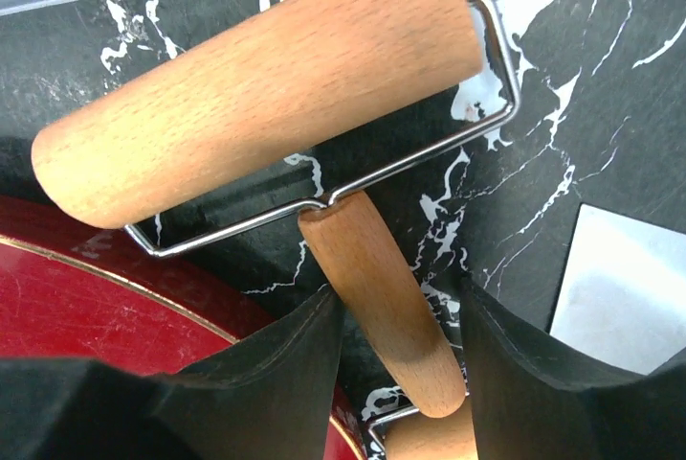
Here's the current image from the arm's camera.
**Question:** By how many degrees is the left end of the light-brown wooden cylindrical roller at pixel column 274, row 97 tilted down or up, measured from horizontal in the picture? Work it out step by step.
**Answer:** Ends: left column 45, row 190; right column 471, row 18
Result: Down by 22°.

